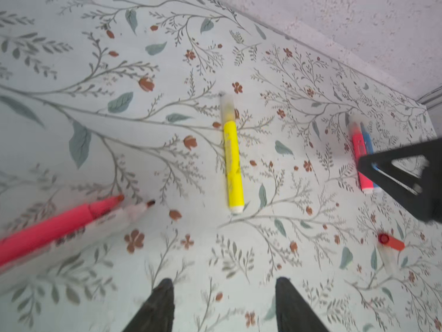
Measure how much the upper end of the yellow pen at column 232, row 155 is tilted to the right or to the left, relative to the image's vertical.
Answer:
5 degrees to the left
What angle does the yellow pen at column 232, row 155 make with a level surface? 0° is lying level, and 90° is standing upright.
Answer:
2 degrees
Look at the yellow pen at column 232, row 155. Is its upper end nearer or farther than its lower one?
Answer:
farther
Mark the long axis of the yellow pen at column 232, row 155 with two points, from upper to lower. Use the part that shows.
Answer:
column 226, row 95 and column 237, row 213
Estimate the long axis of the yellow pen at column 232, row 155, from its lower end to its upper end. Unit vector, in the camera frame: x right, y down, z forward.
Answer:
(-0.07, -0.93, 0.37)
